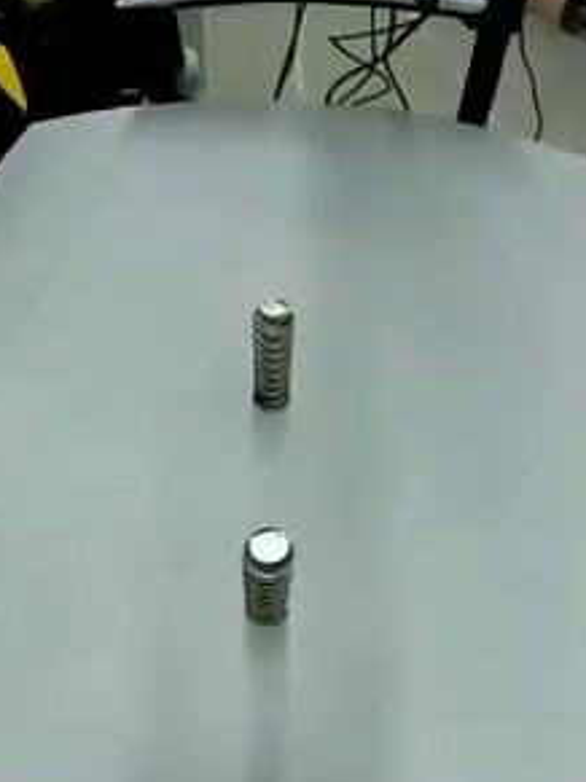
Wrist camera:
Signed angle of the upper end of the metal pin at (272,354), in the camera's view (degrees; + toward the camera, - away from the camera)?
48

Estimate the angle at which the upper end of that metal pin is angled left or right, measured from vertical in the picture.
Right by 1°.

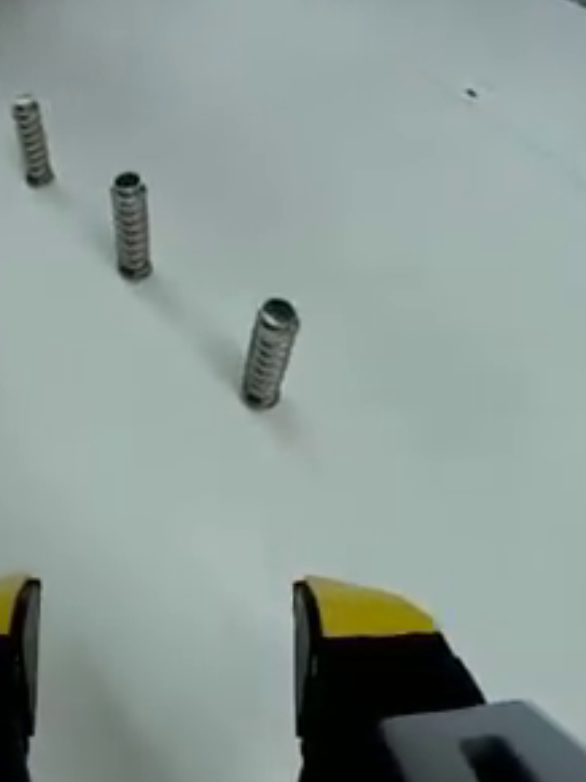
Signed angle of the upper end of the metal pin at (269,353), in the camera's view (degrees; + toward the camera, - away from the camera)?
54

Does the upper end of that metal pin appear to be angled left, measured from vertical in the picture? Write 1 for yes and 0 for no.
0

